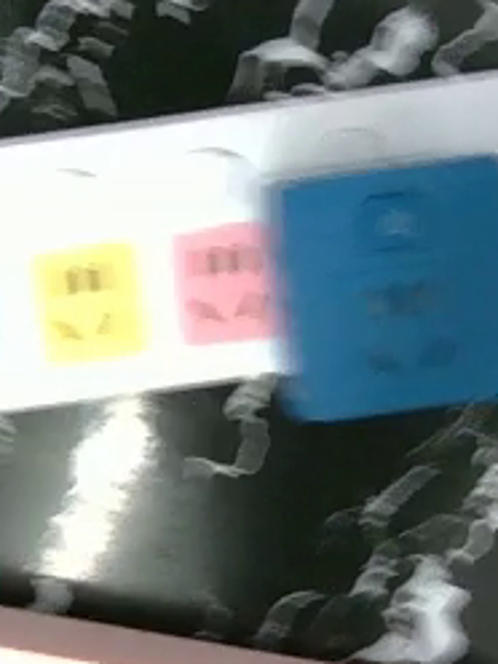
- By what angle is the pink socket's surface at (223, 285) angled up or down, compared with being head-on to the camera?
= 7 deg down
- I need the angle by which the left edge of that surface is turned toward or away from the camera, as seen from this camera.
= 1 deg toward
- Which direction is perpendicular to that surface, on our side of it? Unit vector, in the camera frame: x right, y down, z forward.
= x=0.03, y=0.16, z=-0.99
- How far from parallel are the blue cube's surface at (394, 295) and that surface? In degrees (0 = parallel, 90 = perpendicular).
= 2 deg
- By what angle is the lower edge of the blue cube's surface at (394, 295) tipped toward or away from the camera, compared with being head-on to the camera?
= 7 deg away
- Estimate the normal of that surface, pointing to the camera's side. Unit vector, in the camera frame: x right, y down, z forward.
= x=0.00, y=0.15, z=-0.99
